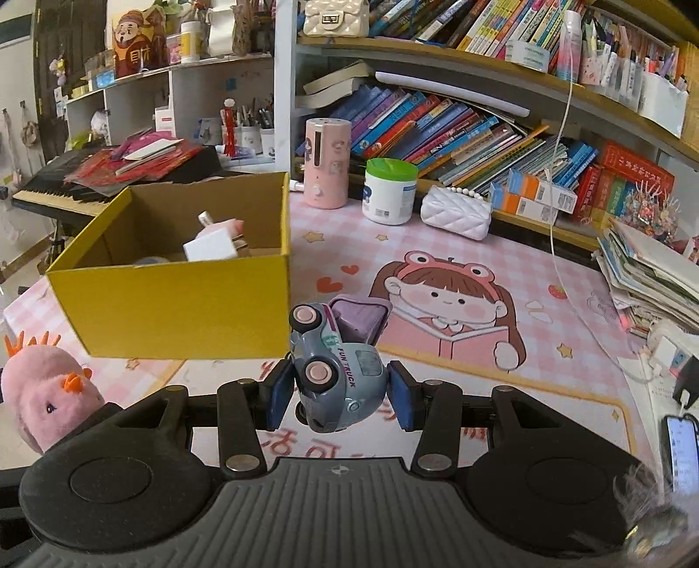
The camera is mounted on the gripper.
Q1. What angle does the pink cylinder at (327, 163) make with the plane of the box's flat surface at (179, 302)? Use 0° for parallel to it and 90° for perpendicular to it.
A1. 1°

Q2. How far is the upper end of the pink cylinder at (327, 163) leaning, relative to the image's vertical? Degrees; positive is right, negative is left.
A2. 1

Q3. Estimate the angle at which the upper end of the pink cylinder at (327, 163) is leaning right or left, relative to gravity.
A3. left by 2°

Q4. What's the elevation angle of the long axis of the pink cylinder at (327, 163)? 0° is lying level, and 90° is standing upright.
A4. 88°

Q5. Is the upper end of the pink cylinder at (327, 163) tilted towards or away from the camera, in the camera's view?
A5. towards the camera

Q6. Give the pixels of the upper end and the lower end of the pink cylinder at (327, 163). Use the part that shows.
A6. (328, 118) and (327, 209)

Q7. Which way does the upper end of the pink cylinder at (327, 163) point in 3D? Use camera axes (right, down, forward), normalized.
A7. x=0.05, y=-0.80, z=-0.60

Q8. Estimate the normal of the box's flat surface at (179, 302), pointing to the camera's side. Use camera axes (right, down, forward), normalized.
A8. x=0.16, y=0.61, z=-0.78

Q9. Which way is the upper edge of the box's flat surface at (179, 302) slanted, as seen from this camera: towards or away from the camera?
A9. towards the camera

